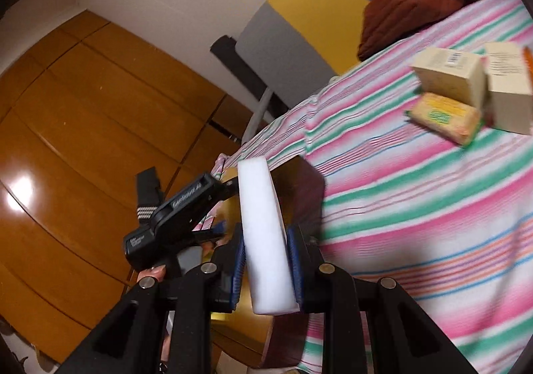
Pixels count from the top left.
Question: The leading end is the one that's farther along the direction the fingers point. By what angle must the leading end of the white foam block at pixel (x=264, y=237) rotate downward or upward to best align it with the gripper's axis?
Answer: Turn it 34° down.

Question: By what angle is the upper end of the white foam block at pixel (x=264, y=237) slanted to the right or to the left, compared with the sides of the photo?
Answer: 8° left.

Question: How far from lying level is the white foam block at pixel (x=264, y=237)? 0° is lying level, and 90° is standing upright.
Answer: 13°.

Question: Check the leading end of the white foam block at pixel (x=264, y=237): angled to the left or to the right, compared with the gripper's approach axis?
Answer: Left.

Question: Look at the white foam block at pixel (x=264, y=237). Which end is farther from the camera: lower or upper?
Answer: Upper.

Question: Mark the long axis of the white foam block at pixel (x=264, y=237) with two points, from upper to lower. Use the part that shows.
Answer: (x=252, y=157) and (x=276, y=315)

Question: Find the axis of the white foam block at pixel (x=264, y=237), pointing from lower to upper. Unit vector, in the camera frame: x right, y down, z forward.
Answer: [-0.14, -0.78, 0.61]

